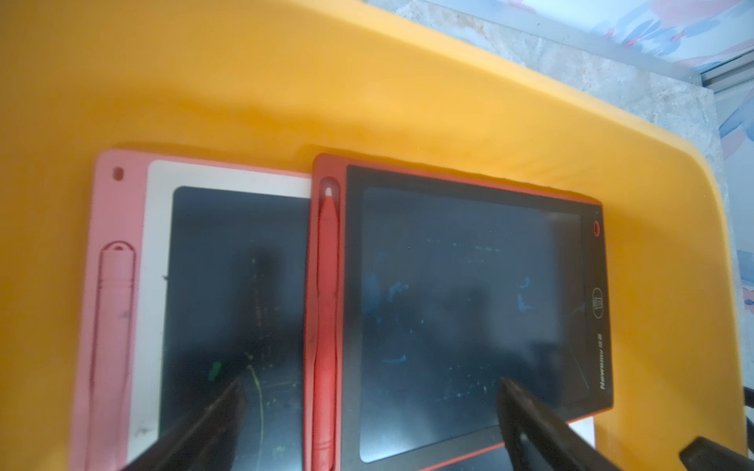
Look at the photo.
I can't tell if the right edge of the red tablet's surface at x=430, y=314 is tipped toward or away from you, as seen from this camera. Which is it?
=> away
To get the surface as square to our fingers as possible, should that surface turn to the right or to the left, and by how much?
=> turn it left by 26 degrees
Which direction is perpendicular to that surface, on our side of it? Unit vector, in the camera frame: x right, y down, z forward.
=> (0.40, -0.10, -0.91)
